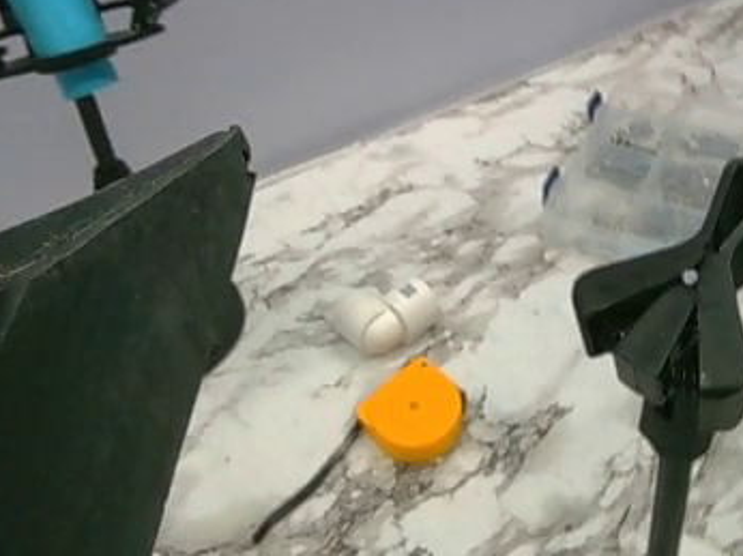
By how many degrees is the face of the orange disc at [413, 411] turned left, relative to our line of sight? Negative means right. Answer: 7
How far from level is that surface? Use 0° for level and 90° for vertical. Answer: 3°
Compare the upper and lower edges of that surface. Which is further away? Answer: the upper edge
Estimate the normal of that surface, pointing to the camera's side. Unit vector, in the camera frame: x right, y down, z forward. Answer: [-0.13, -0.66, -0.74]
